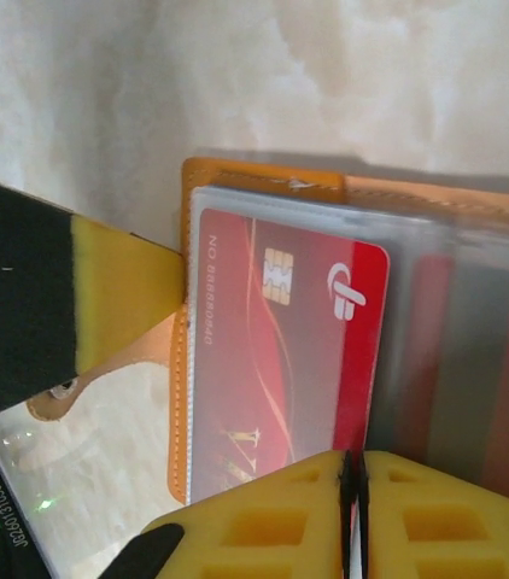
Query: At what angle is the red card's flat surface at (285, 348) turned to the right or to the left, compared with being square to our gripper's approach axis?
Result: To the left by 38°
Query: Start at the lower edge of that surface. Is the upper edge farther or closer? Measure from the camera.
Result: Closer
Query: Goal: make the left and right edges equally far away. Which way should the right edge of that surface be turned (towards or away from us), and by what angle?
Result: Turn it away from us by 46°
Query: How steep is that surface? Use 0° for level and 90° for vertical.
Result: 0°
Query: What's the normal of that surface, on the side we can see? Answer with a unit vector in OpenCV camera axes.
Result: (-0.75, 0.13, -0.65)
